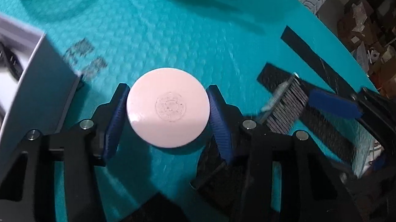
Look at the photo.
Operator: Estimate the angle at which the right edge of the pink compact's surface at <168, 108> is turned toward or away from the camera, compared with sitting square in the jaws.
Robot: away by 3°
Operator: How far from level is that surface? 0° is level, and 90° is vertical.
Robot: 3°
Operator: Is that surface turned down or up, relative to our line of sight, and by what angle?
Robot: up by 11°
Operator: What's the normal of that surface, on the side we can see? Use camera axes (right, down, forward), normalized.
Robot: x=0.22, y=-0.18, z=-0.96
